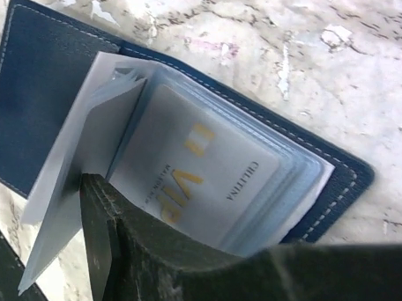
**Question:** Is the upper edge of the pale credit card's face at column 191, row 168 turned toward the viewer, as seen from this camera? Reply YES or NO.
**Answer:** YES

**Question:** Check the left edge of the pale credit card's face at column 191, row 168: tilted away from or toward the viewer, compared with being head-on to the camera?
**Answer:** away from the viewer

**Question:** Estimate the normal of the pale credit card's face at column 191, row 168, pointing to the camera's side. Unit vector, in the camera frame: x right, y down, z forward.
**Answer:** x=-0.28, y=0.23, z=-0.93

